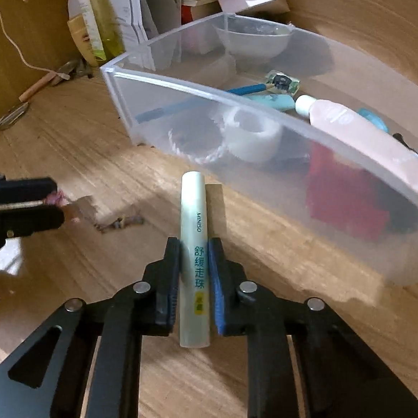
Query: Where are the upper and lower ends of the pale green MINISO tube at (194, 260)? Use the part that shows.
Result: (194, 171) and (194, 348)
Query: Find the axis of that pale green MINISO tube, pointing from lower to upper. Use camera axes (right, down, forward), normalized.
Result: (-0.03, -0.89, 0.46)
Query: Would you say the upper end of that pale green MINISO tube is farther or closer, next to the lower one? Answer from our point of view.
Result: farther
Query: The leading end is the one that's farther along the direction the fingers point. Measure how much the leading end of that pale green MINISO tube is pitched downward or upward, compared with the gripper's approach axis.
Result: 43 degrees upward
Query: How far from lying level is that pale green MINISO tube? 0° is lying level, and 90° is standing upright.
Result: 0 degrees
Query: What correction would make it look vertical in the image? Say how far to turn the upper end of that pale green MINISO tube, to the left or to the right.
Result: 0 degrees
